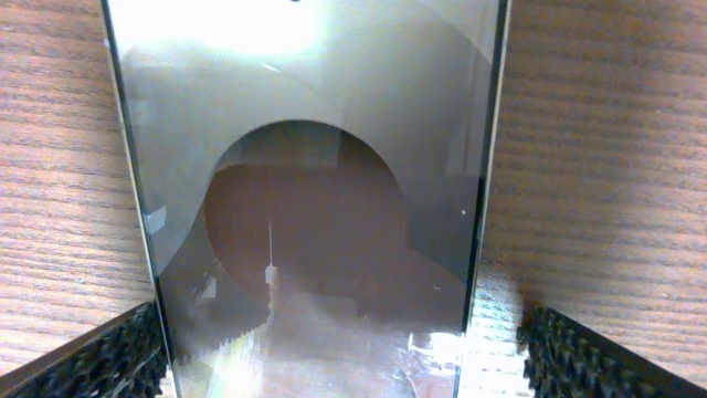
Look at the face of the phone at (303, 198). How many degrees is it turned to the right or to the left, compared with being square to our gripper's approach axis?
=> To the left by 1 degree
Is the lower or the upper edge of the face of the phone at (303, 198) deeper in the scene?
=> The lower edge
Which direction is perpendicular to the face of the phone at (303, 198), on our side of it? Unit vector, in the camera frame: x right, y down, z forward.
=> x=-0.03, y=0.32, z=-0.95
